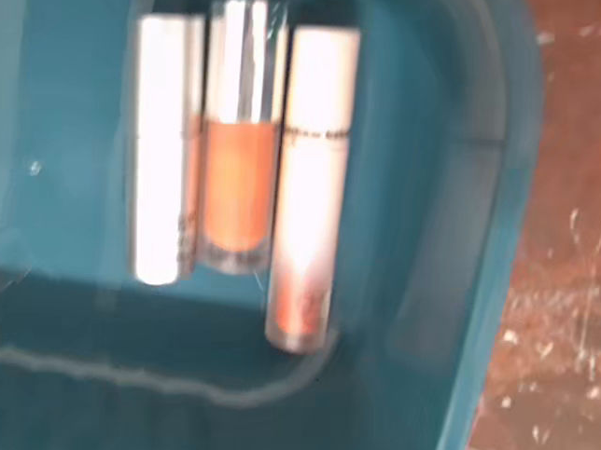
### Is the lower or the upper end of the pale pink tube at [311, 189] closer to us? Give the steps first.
Ends: upper [329, 26]; lower [293, 352]
Axis, lower to upper (right, down, forward): (0.12, -0.94, -0.32)
Result: the upper end

